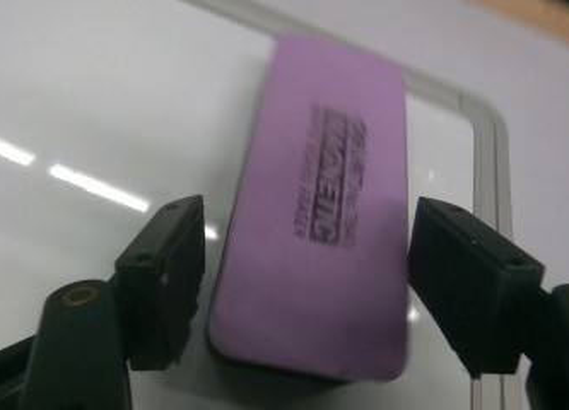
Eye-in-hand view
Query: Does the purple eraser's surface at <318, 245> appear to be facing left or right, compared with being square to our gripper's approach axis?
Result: Right.
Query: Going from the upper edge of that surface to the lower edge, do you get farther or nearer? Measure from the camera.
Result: Nearer.
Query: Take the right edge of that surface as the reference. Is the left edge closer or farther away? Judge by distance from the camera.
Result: Closer.
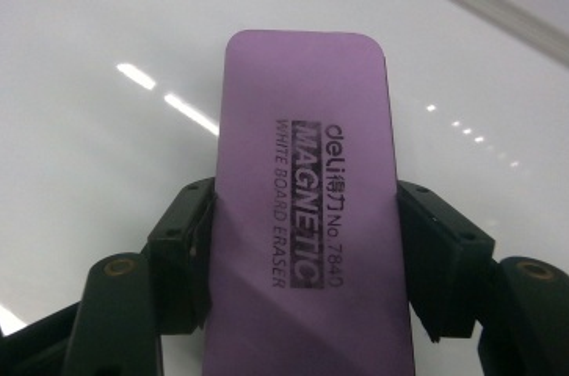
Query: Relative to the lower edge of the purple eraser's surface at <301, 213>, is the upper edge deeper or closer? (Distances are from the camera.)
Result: Deeper.
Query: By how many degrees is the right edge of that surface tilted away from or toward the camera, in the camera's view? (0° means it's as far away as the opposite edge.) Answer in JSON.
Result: {"direction": "away", "degrees": 6}
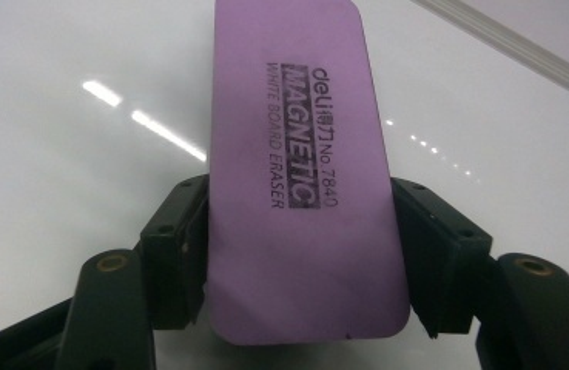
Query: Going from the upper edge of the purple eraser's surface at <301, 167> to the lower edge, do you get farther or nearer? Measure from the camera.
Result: Nearer.
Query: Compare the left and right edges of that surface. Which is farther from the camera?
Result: The right edge.
